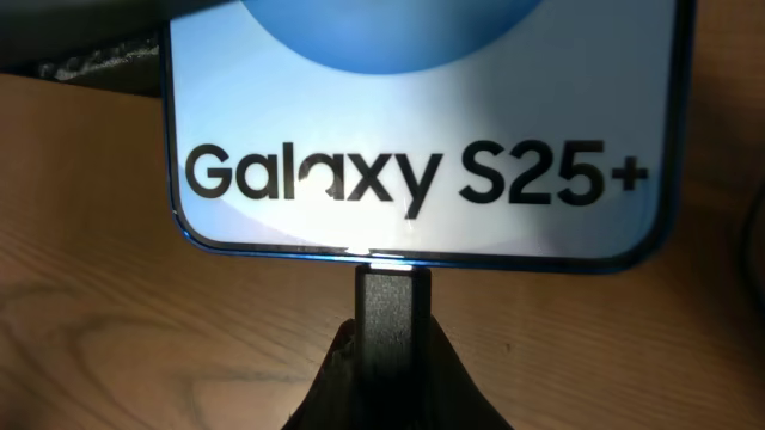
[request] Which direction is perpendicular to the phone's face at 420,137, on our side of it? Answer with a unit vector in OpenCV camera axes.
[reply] [-0.16, 0.14, -0.98]
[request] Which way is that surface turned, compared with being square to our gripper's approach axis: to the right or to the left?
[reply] Left.
